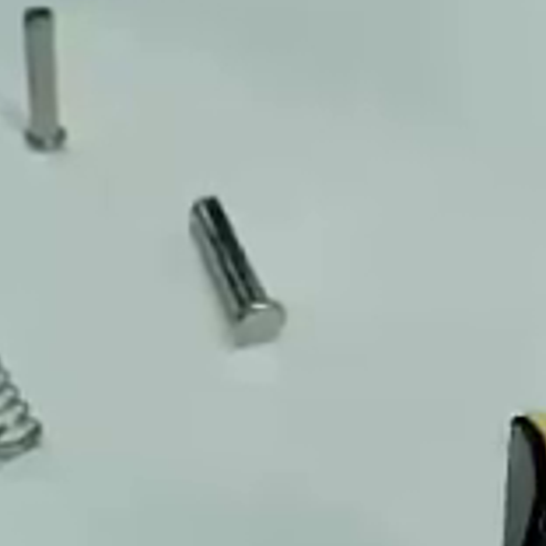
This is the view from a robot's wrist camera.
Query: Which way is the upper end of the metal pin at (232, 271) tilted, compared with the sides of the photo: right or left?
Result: Left
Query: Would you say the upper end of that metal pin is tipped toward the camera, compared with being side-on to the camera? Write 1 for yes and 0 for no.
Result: 0
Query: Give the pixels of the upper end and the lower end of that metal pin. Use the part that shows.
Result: (198, 200) and (265, 342)
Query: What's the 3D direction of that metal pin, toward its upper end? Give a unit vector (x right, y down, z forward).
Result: x=-0.39, y=-0.74, z=0.55
